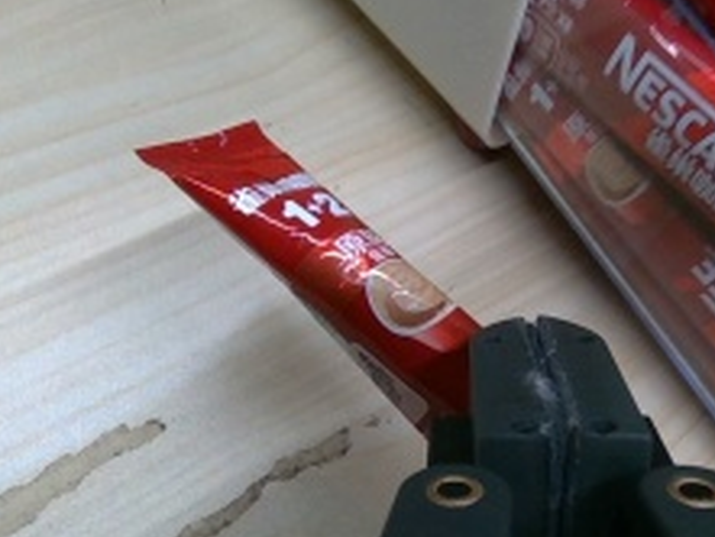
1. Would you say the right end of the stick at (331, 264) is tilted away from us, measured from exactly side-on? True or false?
False
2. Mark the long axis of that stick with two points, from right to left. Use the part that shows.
(476, 396) and (170, 117)
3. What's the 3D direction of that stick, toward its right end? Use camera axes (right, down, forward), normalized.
x=0.71, y=0.65, z=-0.26
